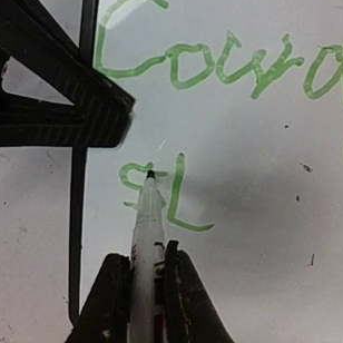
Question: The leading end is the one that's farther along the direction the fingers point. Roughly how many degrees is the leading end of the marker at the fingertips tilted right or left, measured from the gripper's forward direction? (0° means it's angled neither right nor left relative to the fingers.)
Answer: Right by 1 degree

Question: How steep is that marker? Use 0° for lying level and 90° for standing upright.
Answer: 34 degrees

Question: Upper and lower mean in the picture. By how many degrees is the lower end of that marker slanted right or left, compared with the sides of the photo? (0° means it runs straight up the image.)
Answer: Left by 1 degree

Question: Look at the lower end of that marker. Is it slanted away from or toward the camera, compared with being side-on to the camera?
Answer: Toward the camera

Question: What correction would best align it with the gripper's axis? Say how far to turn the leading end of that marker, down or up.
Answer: Turn it up by 15 degrees

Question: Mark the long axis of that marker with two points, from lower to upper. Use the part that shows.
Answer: (145, 342) and (149, 170)

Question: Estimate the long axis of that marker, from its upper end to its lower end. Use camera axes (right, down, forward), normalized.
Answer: x=0.04, y=0.44, z=-0.90

